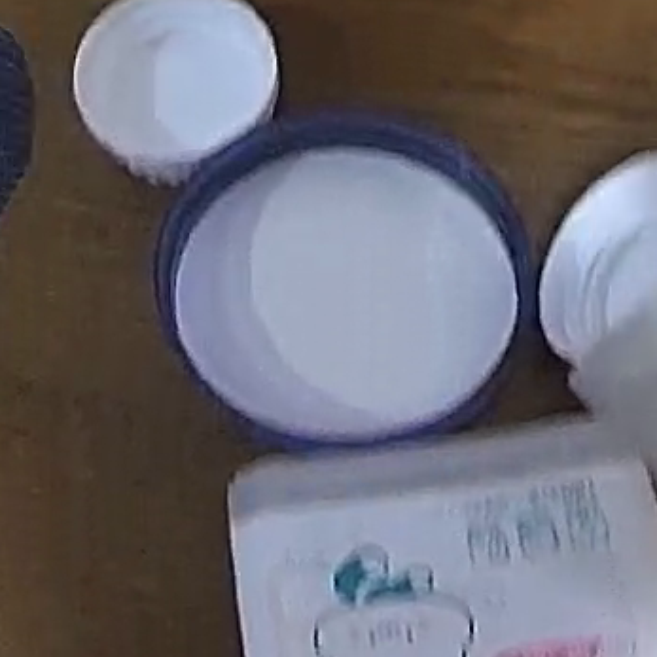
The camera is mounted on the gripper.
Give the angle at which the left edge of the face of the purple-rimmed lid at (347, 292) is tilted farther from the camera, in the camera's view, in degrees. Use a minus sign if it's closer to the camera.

3

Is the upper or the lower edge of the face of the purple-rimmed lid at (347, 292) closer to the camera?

The lower edge

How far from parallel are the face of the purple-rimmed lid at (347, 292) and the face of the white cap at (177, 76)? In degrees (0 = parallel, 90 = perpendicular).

0°

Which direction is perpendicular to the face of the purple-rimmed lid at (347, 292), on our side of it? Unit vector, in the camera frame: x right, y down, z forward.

[-0.06, -0.29, -0.95]

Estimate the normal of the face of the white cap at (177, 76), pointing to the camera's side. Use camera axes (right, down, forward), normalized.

[-0.06, -0.30, -0.95]

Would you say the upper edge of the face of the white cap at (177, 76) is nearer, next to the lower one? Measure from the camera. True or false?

False

